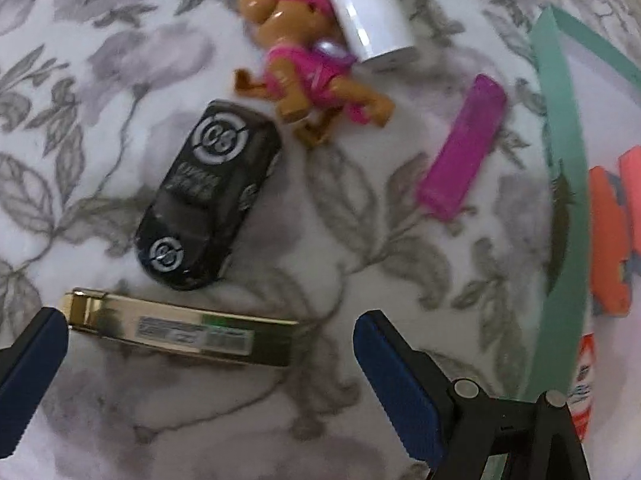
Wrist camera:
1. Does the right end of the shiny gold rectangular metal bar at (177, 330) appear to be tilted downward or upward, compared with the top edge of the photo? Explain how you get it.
Ends: right (296, 347); left (60, 304)
Result: downward
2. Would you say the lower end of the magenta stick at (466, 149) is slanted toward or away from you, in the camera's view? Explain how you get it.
Ends: lower (431, 215); upper (496, 80)
Axis, upper to lower (right, down, forward): x=-0.60, y=0.77, z=-0.22
Result: toward me
